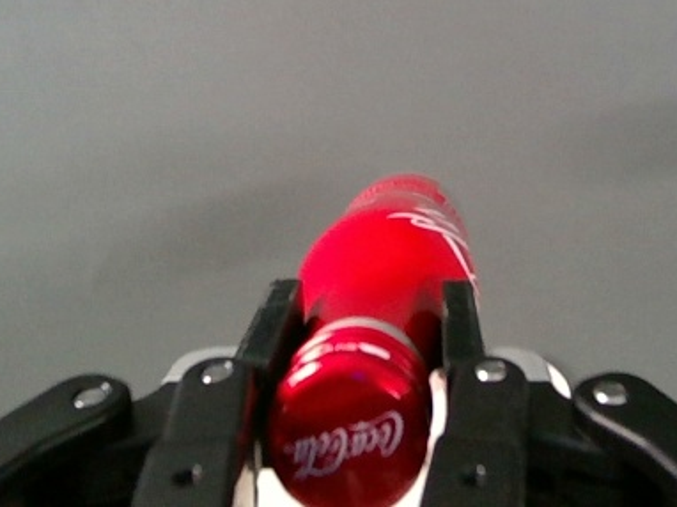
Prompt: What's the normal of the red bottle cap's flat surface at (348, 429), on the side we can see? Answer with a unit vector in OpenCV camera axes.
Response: x=-0.02, y=0.16, z=-0.99

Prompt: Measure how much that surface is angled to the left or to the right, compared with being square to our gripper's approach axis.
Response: right by 5°

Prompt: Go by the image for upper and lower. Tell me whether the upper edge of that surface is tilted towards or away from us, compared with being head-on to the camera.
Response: towards

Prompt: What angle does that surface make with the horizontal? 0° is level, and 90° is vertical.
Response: 16°

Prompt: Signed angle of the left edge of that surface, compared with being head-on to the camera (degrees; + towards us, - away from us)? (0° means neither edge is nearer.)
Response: 0

